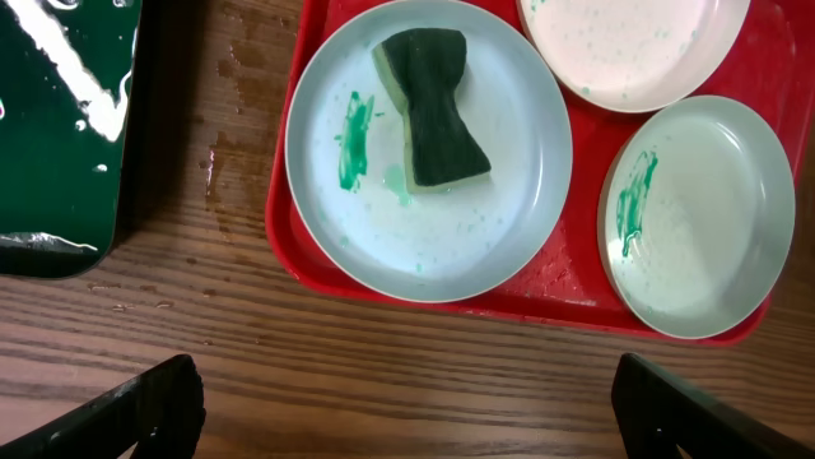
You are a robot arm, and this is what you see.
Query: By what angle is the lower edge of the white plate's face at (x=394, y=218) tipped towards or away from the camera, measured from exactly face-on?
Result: away from the camera by 4 deg
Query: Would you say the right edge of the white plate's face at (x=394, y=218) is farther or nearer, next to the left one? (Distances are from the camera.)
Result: farther
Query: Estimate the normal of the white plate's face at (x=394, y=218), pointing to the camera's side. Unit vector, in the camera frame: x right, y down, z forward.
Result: [0.26, 0.09, -0.96]
